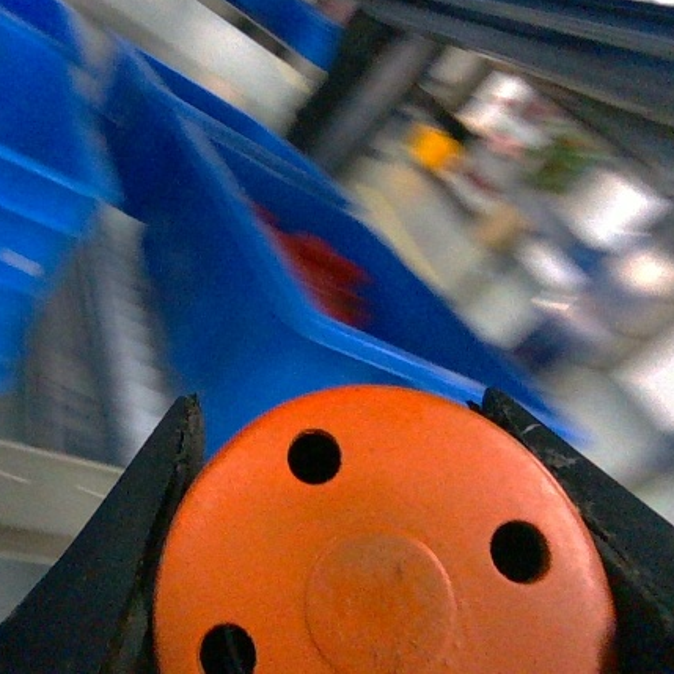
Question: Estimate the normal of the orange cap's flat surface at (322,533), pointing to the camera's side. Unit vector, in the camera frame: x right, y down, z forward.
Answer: [0.02, -0.31, -0.95]

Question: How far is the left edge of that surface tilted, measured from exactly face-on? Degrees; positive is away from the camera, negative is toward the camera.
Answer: 0

